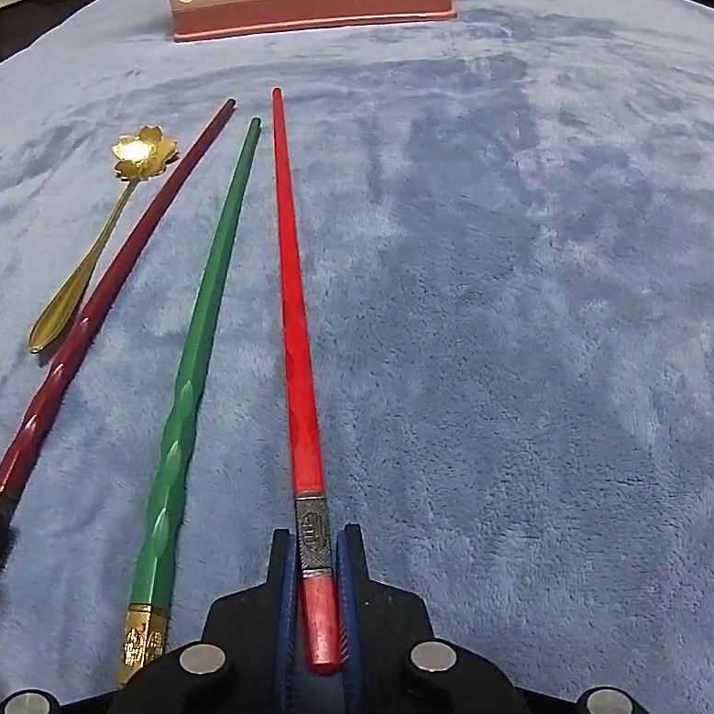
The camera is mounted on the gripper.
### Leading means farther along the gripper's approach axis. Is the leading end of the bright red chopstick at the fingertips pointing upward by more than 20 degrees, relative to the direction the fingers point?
yes

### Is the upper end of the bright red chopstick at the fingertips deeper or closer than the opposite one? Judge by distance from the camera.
deeper

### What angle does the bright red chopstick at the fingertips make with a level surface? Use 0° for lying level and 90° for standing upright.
1 degree

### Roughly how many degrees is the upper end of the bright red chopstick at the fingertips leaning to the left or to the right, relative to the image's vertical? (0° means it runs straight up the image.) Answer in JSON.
{"direction": "left", "degrees": 5}

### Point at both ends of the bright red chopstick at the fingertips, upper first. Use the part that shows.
(276, 88) and (325, 673)

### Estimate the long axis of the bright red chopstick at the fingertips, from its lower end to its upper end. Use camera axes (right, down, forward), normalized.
x=-0.13, y=-0.79, z=0.61

